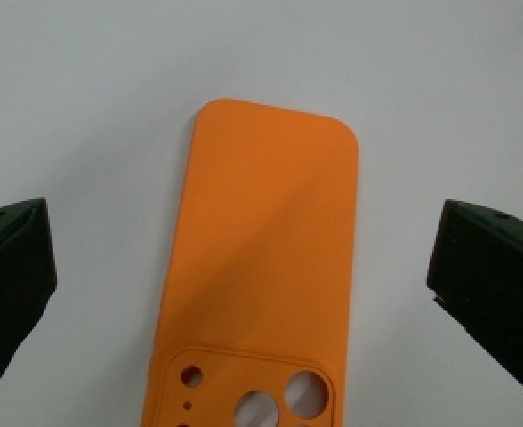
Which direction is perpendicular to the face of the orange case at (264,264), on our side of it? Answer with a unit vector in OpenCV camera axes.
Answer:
x=0.21, y=-0.26, z=-0.94
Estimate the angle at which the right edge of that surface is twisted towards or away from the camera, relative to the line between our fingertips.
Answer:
6° away from the camera
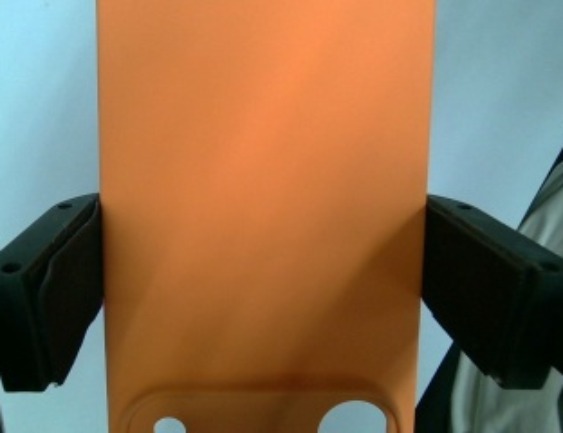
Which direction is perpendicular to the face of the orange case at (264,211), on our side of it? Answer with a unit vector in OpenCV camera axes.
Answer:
x=0.15, y=0.09, z=-0.99
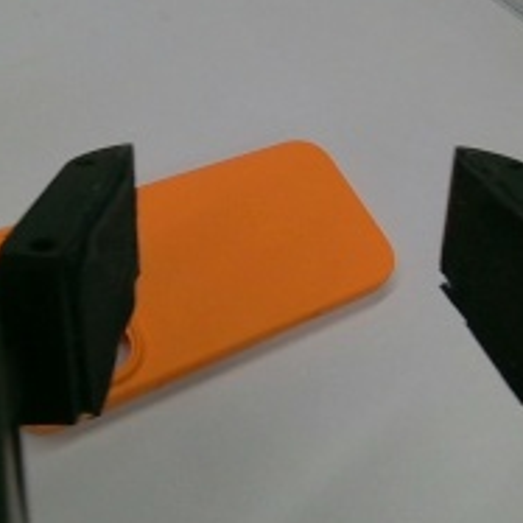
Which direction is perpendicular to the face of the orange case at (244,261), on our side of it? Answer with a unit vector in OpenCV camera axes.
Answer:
x=0.17, y=-0.48, z=-0.86
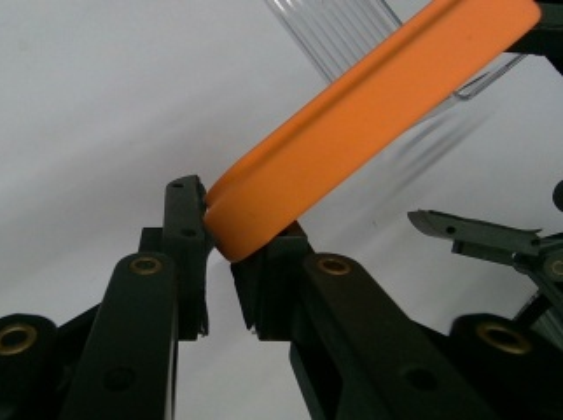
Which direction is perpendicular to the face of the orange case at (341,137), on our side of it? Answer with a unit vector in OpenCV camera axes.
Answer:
x=0.14, y=0.24, z=-0.96
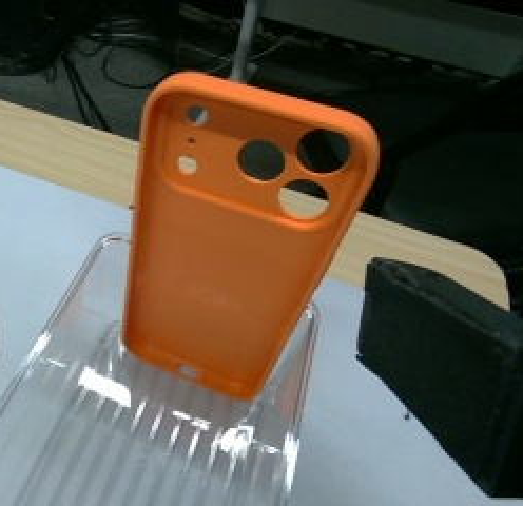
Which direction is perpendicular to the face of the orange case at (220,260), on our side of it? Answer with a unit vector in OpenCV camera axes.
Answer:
x=-0.19, y=0.61, z=-0.77
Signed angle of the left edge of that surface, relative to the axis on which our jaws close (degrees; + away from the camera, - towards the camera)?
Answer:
23
